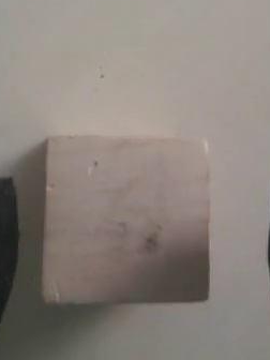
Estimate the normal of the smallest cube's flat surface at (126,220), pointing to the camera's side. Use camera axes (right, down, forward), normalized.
x=0.08, y=0.02, z=-1.00
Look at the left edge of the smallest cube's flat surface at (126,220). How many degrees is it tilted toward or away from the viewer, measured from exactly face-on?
toward the viewer by 4°
